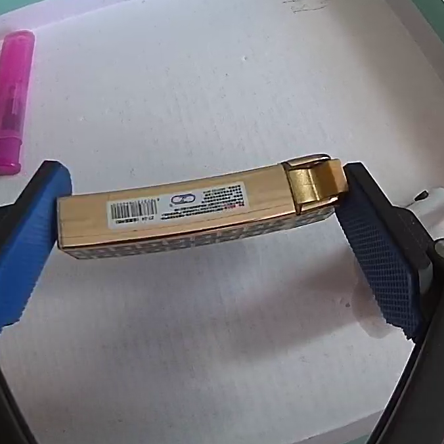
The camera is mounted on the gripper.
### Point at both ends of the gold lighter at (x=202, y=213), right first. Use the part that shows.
(x=346, y=178) and (x=56, y=234)

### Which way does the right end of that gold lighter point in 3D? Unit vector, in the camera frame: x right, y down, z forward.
x=0.98, y=-0.20, z=0.08

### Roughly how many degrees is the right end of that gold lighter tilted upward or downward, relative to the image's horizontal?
11 degrees upward.

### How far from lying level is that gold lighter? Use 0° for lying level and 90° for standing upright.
5 degrees.

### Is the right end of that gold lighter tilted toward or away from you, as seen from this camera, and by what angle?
2 degrees away from me.

